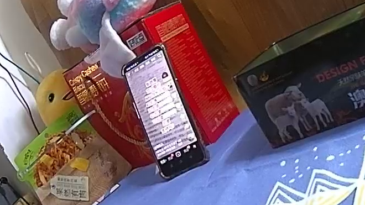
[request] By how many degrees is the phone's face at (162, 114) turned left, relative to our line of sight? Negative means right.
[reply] 32
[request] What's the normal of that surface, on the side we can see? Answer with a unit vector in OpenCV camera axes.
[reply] [-0.48, 0.03, -0.87]
